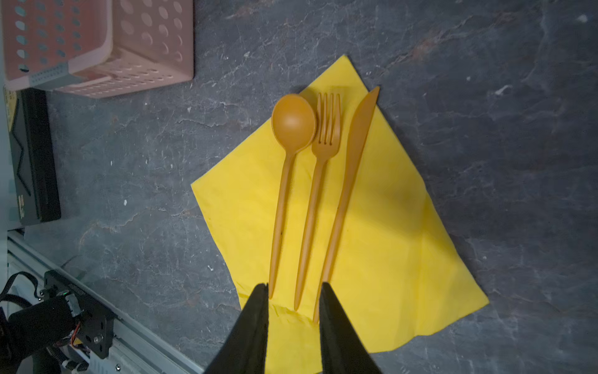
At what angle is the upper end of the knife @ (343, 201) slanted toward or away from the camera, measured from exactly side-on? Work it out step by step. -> Ends: upper (370, 85); lower (314, 322)
Axis, lower to upper (right, down, forward): (0.22, -0.97, -0.14)
Result: toward by 11°
